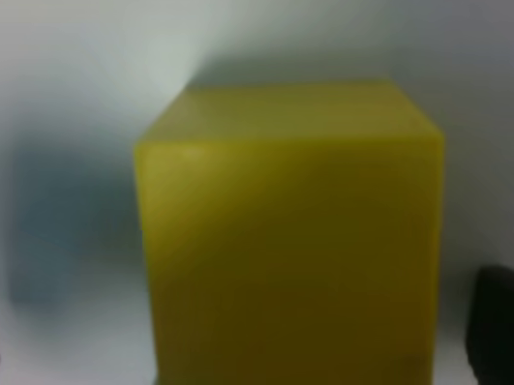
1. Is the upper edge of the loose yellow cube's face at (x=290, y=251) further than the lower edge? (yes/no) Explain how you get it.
Normal (right, down, forward): [-0.03, 0.32, -0.95]
Result: No
